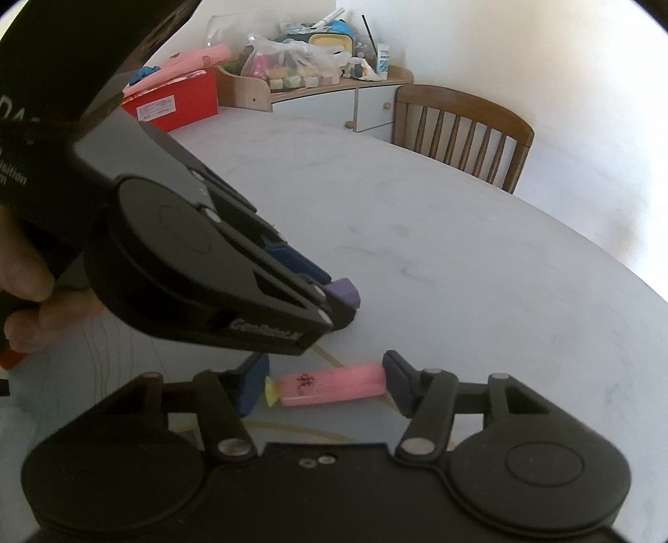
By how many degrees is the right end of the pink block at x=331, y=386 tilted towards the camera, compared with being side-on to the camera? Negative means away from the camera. -4
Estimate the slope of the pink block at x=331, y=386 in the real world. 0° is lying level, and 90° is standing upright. 1 deg.
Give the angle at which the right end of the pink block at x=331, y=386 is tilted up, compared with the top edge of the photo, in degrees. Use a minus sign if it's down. 8
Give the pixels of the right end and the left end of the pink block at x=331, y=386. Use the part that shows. x=385, y=377 and x=278, y=392
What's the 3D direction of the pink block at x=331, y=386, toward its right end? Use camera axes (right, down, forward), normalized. (0.99, -0.10, 0.12)
